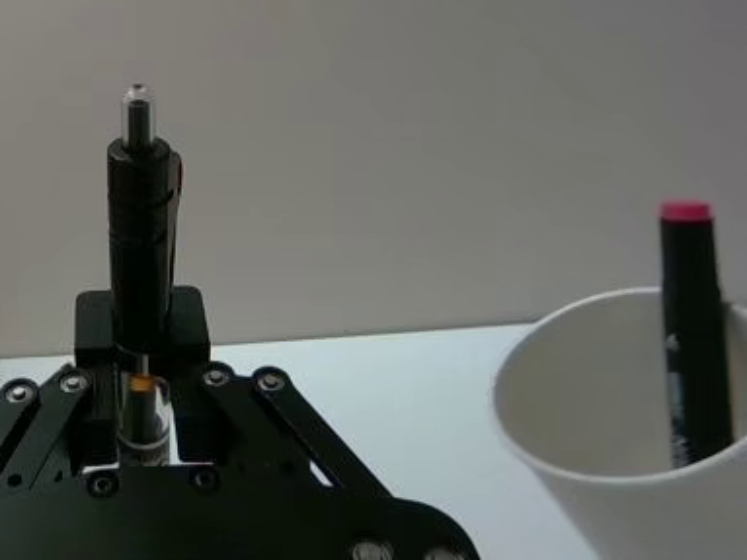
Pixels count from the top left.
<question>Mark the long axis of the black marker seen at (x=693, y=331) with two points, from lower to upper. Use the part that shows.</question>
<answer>(x=704, y=473) and (x=684, y=201)</answer>
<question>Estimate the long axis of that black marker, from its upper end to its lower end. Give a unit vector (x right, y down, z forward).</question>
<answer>(0.02, 0.98, 0.22)</answer>
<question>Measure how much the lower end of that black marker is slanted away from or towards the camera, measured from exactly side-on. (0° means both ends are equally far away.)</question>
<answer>away by 15 deg</answer>
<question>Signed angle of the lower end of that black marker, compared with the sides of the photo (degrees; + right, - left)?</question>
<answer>4</answer>
